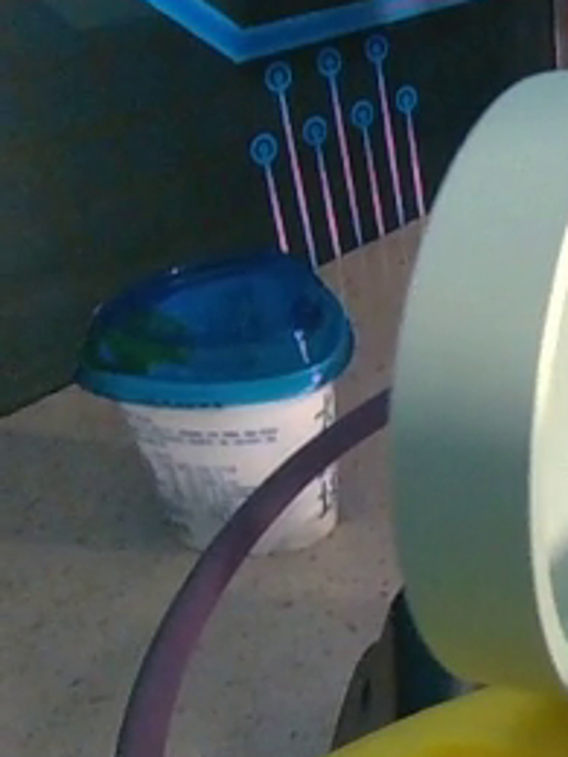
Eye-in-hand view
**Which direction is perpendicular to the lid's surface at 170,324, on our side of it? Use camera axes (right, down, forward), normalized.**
x=-0.16, y=-0.73, z=-0.66

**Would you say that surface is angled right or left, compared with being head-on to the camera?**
left

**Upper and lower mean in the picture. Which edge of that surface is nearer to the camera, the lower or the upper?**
lower

